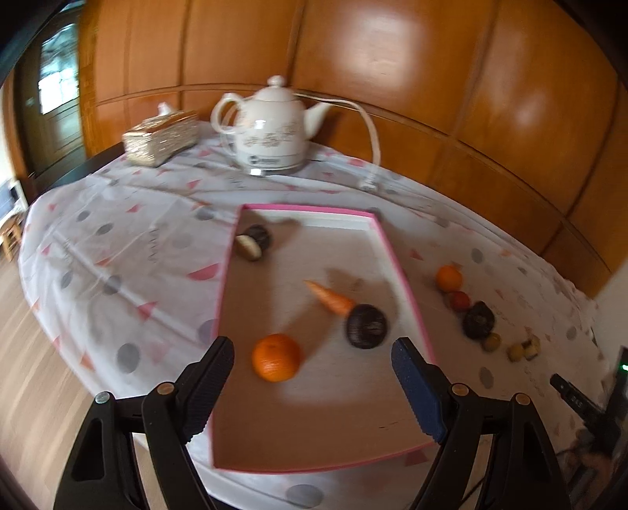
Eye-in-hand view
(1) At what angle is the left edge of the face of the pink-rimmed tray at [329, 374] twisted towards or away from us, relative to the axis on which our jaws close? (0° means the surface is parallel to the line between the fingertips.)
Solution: towards us by 8 deg
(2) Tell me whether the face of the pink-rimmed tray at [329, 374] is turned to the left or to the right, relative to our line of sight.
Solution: to the right
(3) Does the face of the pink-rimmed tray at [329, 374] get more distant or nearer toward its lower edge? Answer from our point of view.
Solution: nearer
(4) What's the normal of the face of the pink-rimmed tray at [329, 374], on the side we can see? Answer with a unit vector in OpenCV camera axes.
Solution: (0.17, -0.71, -0.68)
